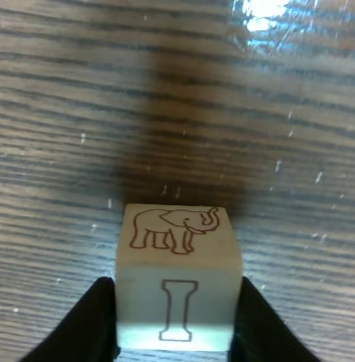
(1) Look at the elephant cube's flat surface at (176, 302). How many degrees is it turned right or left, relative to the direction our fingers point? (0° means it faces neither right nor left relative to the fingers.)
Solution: 0°
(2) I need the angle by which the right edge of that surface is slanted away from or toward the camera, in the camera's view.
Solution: 2° away from the camera
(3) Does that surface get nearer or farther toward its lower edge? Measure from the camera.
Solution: farther
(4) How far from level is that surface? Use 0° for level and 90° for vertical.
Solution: 5°
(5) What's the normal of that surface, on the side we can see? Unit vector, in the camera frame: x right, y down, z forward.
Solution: [0.03, 0.30, -0.95]
